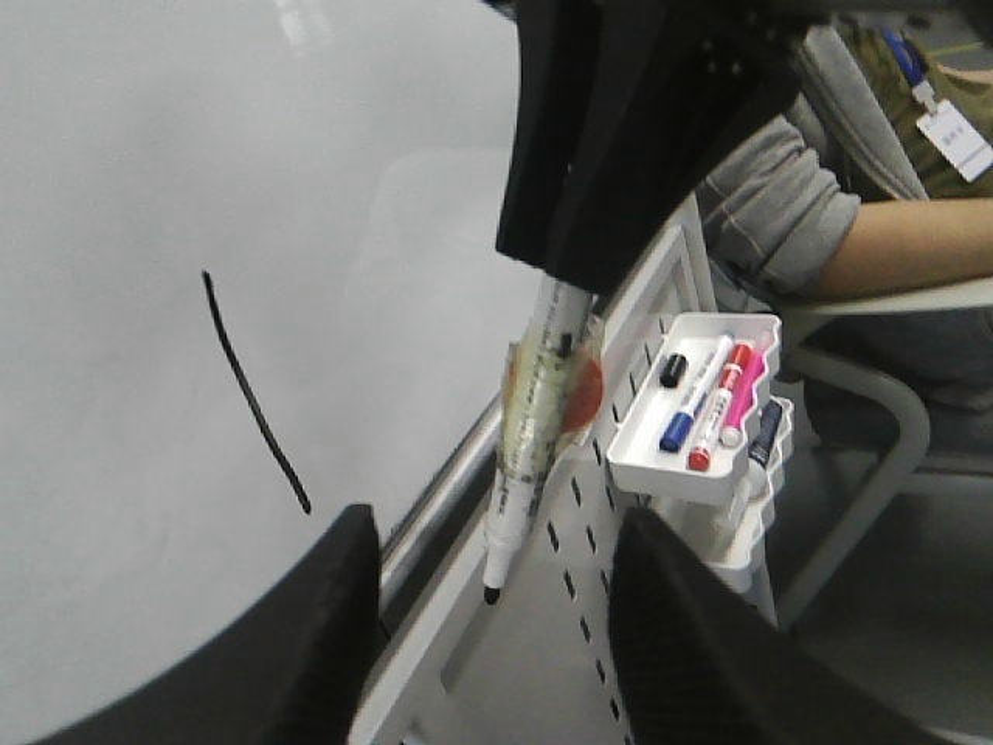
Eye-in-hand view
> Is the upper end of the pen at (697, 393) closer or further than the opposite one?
Further.
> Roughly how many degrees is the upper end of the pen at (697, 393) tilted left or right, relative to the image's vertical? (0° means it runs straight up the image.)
28 degrees right.
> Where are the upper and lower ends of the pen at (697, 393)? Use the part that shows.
(728, 334) and (666, 451)
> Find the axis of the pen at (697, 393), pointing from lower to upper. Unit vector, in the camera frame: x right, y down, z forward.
x=0.49, y=-0.58, z=0.65
